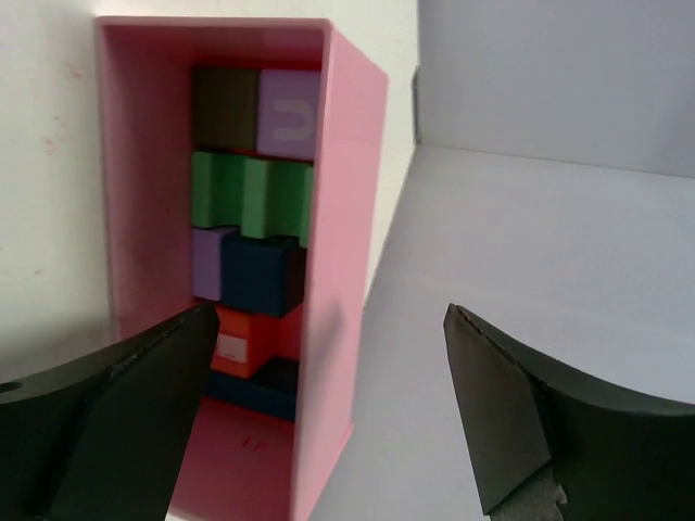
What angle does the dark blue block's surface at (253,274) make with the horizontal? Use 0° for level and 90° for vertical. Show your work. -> Normal (right, down, forward): (-0.35, 0.25, -0.90)
Up: (0.94, 0.18, -0.29)
Result: 89 degrees
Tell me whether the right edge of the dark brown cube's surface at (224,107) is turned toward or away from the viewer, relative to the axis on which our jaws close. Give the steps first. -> Normal (right, down, forward): (-0.35, 0.27, -0.90)
Line between the fingertips: (1.00, 0.01, 0.00)
Result: toward the viewer
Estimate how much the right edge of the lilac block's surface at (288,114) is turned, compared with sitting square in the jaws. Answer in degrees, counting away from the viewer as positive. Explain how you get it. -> Normal (right, down, forward): (-0.33, 0.25, -0.91)
Line between the fingertips: (1.00, 0.01, 0.00)
Result: -19
